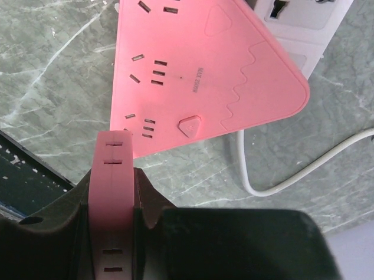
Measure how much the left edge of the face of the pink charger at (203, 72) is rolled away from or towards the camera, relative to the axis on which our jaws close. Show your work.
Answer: Normal (right, down, forward): (-0.05, 0.56, -0.82)
Line between the fingertips: (0.98, 0.00, 0.22)
Result: Away from the camera by 13°
